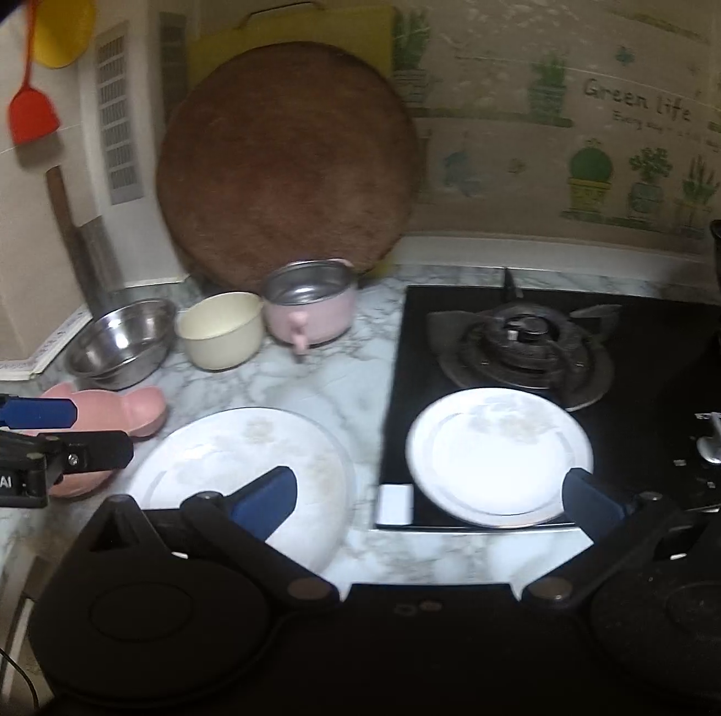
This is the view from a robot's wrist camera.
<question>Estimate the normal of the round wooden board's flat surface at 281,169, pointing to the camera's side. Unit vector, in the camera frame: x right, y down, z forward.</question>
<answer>x=-0.04, y=0.63, z=-0.77</answer>
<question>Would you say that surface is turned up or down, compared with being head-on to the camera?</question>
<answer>down</answer>
